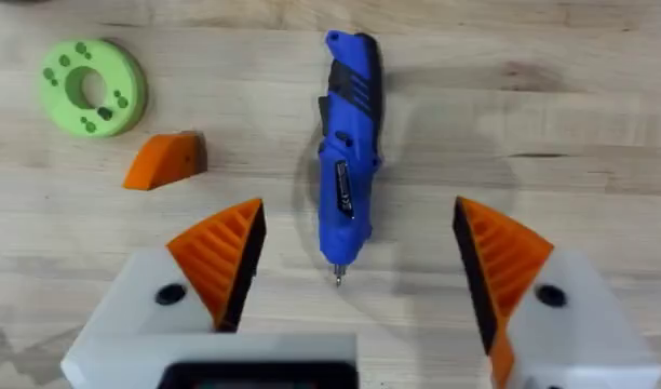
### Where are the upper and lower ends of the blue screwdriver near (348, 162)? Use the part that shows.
(358, 32) and (337, 285)

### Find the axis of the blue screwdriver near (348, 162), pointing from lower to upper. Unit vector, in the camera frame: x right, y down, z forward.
(0.08, -0.99, -0.13)

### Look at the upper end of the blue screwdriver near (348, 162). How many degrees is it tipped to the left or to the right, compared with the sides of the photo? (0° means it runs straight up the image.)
5 deg to the right

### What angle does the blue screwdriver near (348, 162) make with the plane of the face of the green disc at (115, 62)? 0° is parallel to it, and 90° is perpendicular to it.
4 deg

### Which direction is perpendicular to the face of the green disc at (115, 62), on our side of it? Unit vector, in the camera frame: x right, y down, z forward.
(-0.07, 0.18, -0.98)

